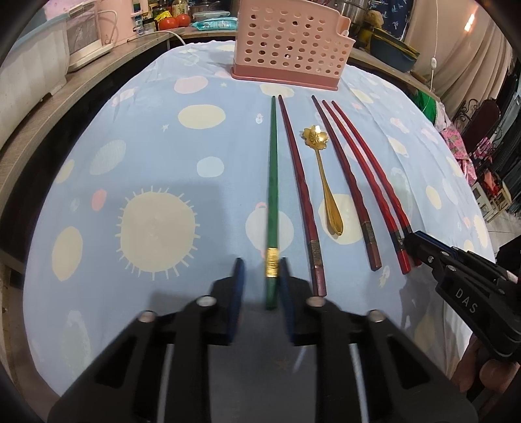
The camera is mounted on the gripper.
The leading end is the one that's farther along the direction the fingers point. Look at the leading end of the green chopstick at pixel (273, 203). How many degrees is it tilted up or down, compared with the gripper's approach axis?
Up by 45 deg.
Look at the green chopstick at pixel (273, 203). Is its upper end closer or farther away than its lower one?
Farther away.
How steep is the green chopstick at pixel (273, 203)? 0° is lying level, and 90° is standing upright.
0 deg.
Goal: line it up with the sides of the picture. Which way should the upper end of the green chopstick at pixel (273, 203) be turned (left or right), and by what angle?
Turn it left by 1 deg.
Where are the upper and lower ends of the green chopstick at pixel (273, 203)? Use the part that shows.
(273, 96) and (270, 310)
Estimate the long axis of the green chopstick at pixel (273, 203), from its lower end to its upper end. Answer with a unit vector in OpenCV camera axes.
[0.05, -0.87, 0.49]
